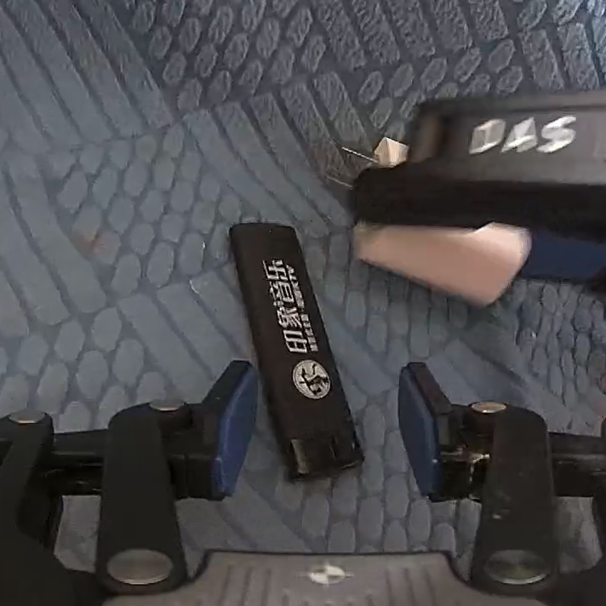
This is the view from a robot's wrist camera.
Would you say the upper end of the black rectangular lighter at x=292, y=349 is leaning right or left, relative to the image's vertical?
left
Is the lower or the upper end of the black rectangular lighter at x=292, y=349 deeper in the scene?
upper
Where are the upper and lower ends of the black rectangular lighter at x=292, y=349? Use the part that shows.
x=260, y=218 and x=327, y=478
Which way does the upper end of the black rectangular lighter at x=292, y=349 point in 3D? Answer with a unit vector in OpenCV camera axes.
x=-0.23, y=-0.88, z=0.41
